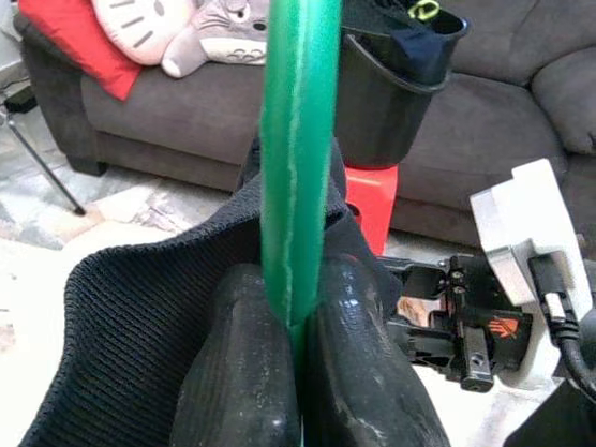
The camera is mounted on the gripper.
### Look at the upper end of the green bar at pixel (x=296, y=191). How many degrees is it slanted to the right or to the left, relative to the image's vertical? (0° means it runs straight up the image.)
2 degrees to the right.

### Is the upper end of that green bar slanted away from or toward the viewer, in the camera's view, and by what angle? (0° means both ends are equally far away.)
11 degrees toward the viewer.

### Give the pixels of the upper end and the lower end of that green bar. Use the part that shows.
(x=302, y=0) and (x=290, y=361)

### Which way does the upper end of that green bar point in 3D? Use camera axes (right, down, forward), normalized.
(0.03, -0.97, -0.23)

